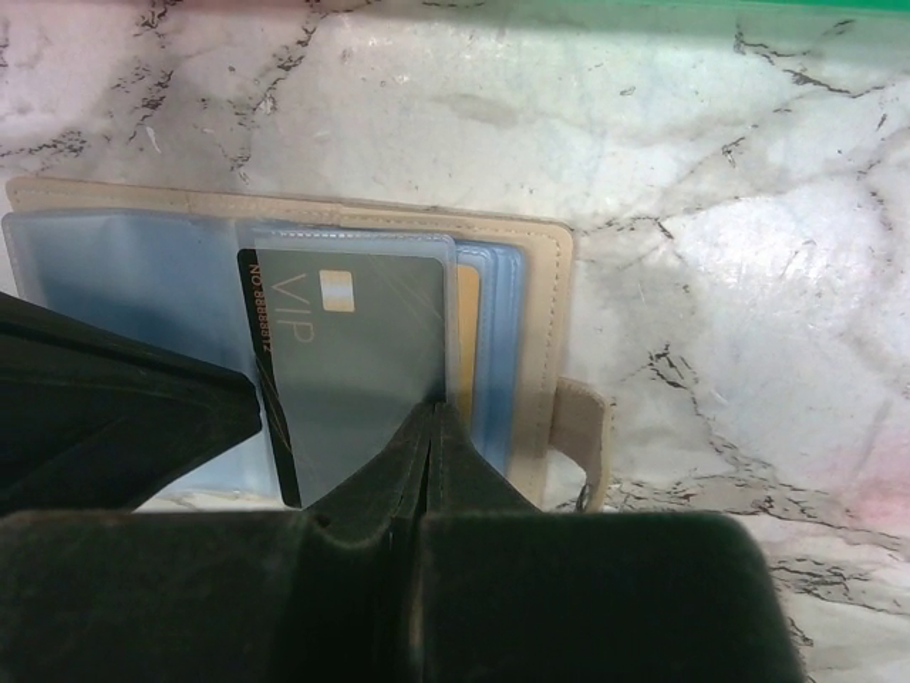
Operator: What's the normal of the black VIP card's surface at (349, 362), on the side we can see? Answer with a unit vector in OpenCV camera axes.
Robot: (-0.19, 0.42, -0.89)
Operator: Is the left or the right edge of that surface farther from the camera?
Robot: The left edge.
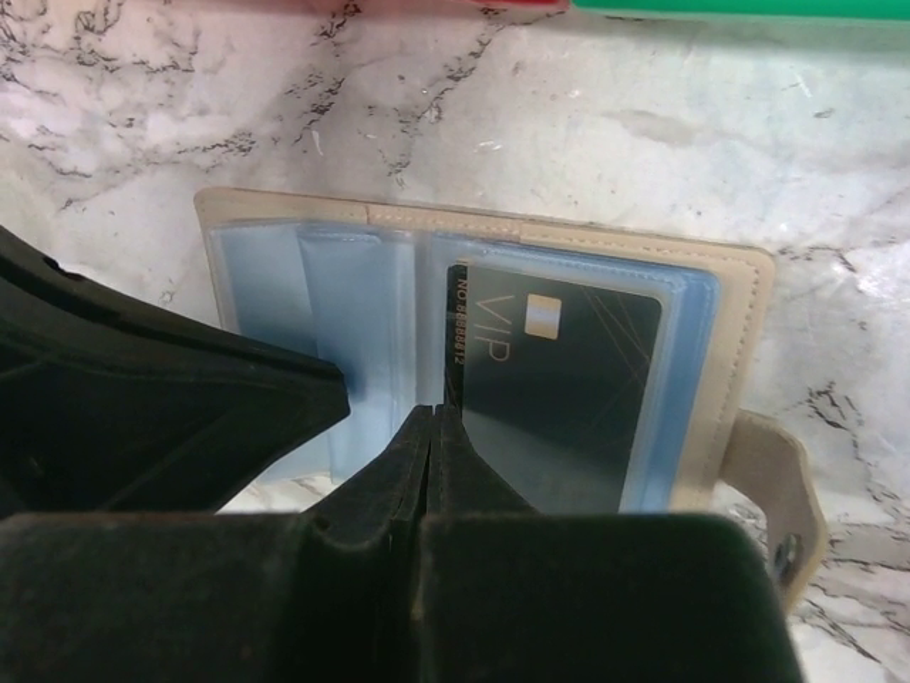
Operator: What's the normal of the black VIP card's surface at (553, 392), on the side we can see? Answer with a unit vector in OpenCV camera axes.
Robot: (-0.38, 0.41, -0.83)
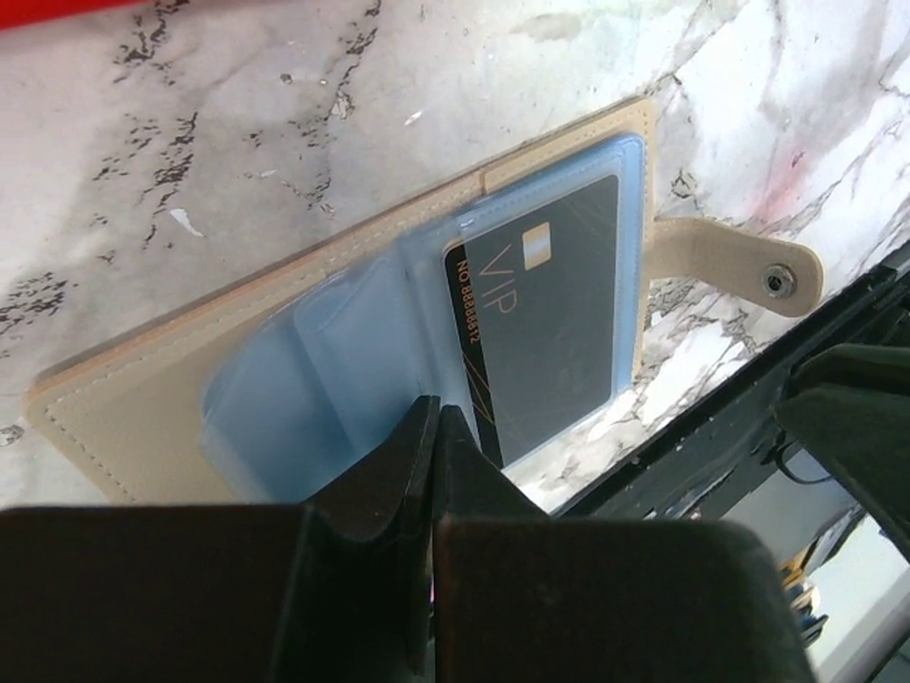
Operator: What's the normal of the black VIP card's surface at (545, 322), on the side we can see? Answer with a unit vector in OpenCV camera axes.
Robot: (0.54, 0.47, -0.70)
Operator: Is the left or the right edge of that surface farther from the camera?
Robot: The right edge.
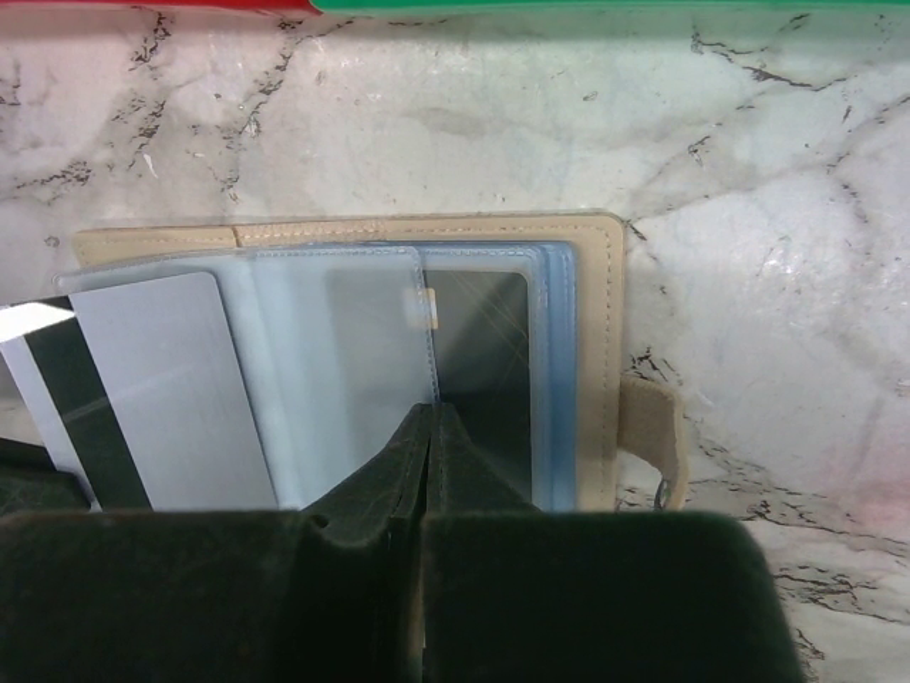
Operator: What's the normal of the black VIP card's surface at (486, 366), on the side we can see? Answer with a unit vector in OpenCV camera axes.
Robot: (-0.28, 0.37, -0.88)
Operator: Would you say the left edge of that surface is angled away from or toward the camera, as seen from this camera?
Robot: Away from the camera.
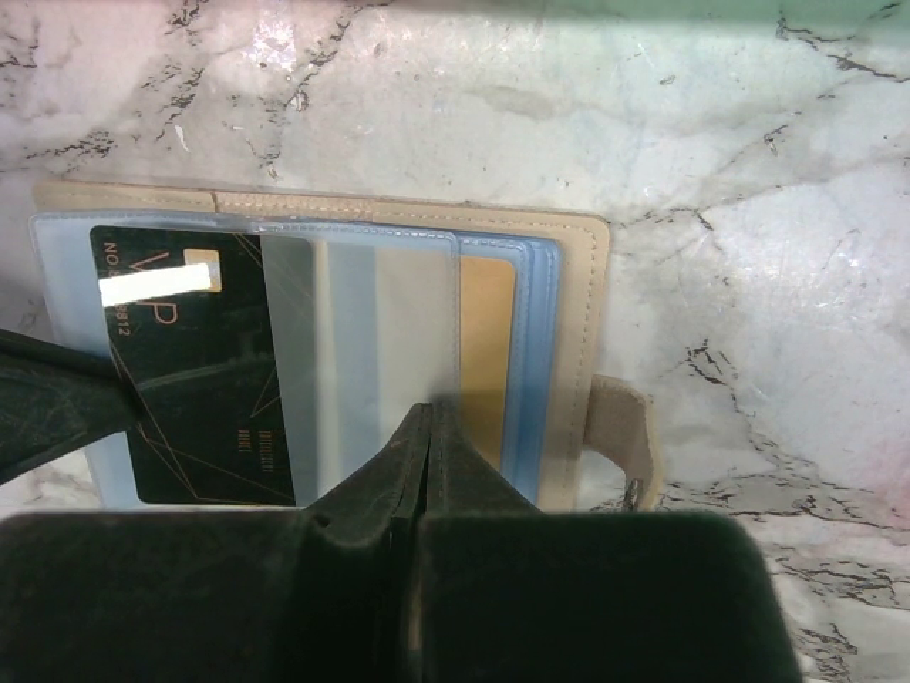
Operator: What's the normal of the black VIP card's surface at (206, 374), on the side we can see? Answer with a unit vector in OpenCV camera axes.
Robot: (0.01, 0.40, -0.92)
